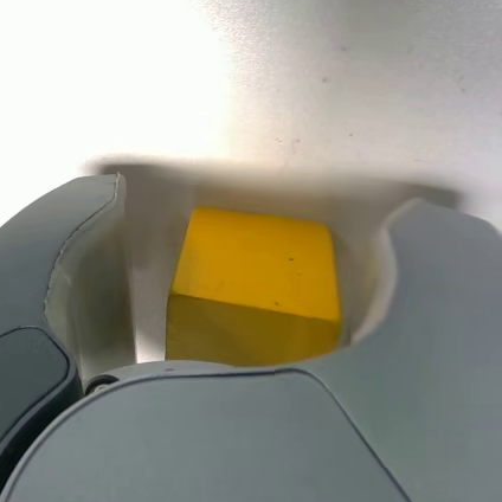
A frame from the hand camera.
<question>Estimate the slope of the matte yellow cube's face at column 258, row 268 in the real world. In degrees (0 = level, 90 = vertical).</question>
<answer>88°</answer>
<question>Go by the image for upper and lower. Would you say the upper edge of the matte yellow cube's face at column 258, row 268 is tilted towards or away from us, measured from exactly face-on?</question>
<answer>away</answer>
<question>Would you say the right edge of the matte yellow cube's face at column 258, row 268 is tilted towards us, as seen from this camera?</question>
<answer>nope</answer>
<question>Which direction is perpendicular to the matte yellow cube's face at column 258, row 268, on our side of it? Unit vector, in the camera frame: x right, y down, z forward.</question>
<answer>[0.18, -0.77, -0.61]</answer>
